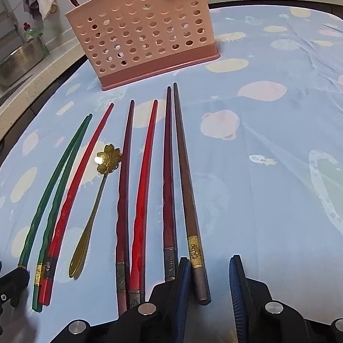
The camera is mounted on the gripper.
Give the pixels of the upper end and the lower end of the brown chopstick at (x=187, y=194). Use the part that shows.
(x=174, y=83) and (x=204, y=305)
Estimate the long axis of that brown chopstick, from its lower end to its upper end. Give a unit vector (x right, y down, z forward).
[-0.06, -0.72, 0.69]
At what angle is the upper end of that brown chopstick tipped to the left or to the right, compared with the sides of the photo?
left by 8 deg
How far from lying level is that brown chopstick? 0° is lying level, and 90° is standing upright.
1 deg
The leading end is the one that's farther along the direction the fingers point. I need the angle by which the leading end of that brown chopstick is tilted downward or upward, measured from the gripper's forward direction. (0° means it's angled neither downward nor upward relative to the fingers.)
up by 41 deg
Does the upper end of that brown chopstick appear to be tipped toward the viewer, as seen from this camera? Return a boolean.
false
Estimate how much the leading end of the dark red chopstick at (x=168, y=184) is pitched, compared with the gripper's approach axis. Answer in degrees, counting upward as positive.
42
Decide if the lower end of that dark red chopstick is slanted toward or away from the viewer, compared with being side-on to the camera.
toward
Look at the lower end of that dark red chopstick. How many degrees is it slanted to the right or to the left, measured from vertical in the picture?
right by 1 deg
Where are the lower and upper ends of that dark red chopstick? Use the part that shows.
(x=172, y=281) and (x=169, y=86)
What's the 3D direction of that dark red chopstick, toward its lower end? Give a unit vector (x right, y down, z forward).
[0.02, 0.73, -0.68]
